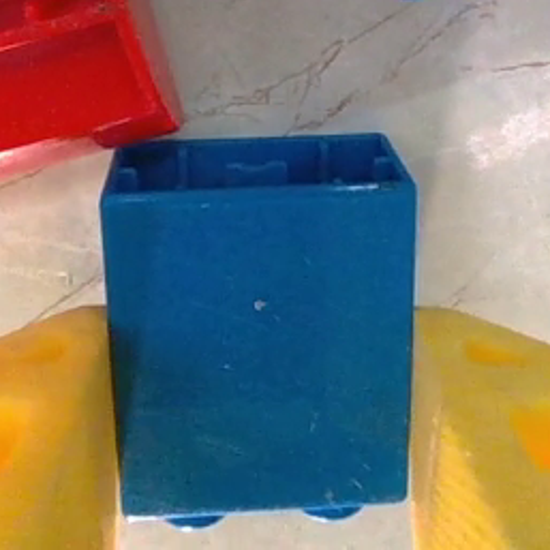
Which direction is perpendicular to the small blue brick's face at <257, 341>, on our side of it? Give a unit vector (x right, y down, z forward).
[0.02, 0.44, -0.90]
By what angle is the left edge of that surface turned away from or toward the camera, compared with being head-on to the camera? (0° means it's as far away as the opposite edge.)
0 degrees
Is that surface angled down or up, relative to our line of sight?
down
